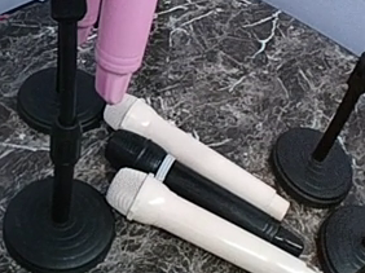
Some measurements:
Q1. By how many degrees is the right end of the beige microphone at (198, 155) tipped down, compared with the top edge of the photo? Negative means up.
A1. 33

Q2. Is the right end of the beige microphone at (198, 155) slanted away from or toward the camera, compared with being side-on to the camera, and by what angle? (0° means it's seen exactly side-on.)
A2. 3 deg toward the camera

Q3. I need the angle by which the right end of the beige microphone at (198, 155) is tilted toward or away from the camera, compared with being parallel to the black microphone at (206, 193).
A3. 2 deg toward the camera

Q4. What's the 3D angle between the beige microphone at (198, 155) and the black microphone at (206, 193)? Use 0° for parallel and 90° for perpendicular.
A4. 4 deg

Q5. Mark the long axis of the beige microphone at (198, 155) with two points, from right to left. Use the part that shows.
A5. (286, 213) and (110, 100)

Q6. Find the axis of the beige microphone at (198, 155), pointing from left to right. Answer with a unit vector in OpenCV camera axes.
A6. [0.85, 0.51, -0.10]

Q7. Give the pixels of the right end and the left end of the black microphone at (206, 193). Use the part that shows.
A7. (302, 251) and (109, 138)

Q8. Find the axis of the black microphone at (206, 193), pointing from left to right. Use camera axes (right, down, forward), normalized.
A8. [0.88, 0.47, -0.06]

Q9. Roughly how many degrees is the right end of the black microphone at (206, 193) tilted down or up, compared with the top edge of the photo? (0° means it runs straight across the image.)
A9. 30 deg down

